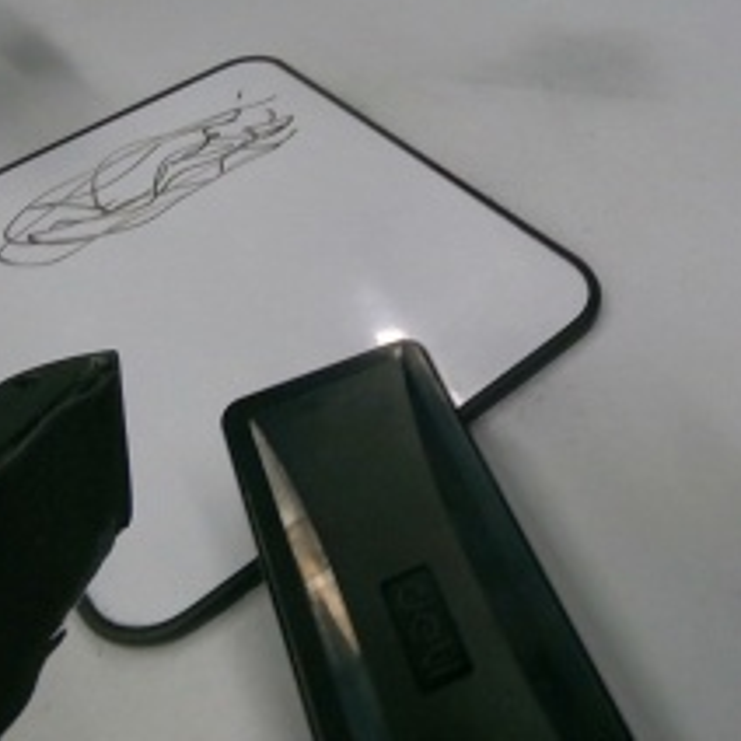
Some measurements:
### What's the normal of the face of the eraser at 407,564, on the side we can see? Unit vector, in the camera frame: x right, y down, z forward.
(-0.13, -0.58, -0.81)

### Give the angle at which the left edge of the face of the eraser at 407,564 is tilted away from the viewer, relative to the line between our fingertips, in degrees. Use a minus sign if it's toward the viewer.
5

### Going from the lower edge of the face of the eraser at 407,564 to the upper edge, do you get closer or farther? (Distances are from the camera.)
farther

